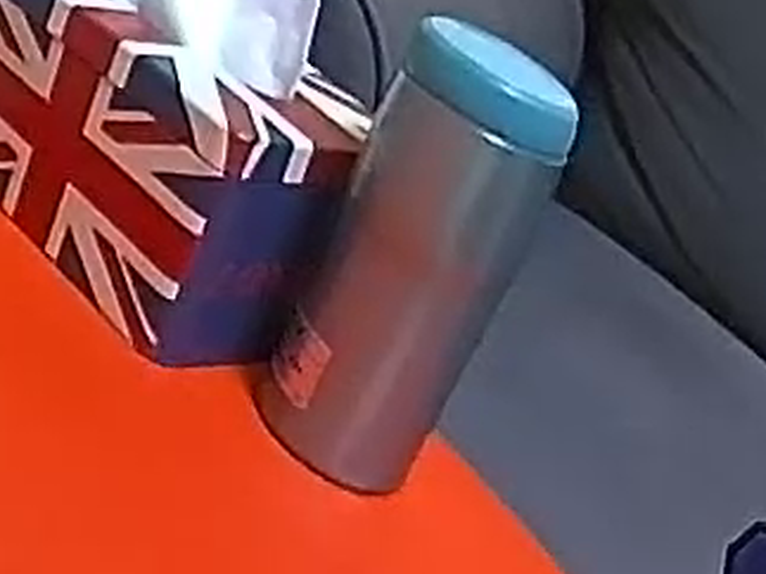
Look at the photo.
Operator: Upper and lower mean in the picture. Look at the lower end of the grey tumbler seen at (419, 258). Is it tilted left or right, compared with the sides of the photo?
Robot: left
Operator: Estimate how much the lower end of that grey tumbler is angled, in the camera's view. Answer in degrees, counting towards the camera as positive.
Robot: -19
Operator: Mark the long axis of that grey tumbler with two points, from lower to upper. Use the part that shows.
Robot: (313, 467) and (511, 45)
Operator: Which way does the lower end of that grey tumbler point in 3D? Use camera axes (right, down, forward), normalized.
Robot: (-0.45, 0.82, 0.35)
